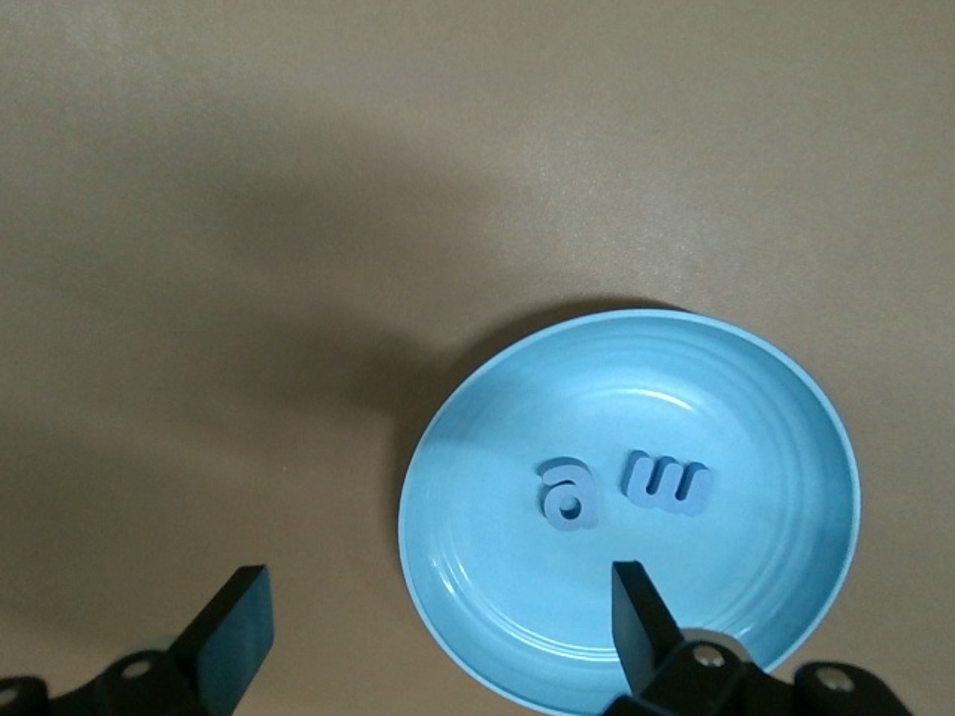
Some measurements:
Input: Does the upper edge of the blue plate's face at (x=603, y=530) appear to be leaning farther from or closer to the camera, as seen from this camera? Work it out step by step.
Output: Normal (right, down, forward): [0.01, 0.24, -0.97]
Result: closer
